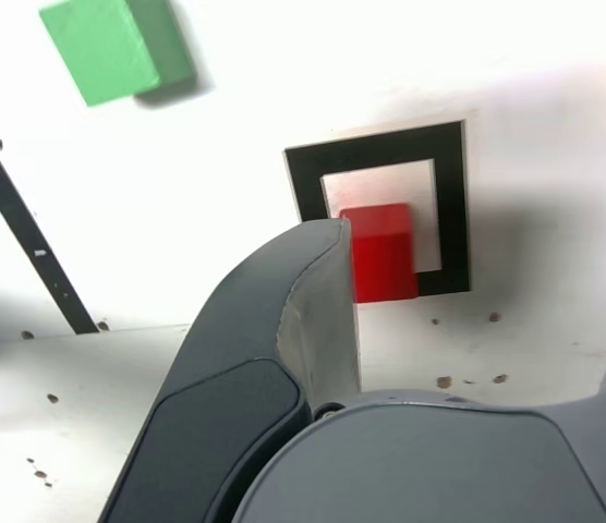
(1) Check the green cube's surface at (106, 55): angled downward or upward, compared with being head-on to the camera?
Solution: Down.
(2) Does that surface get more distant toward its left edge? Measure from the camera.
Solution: Yes.
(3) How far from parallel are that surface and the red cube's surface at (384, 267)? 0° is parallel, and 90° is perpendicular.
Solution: 7 degrees.
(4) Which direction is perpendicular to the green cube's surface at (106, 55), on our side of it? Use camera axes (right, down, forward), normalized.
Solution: x=-0.18, y=0.50, z=-0.85
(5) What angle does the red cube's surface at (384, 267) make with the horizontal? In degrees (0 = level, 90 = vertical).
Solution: 6 degrees.
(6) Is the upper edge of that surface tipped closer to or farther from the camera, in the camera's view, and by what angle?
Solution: Closer by 24 degrees.
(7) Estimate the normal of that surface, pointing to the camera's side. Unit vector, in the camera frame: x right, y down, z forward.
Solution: x=-0.12, y=0.40, z=-0.91
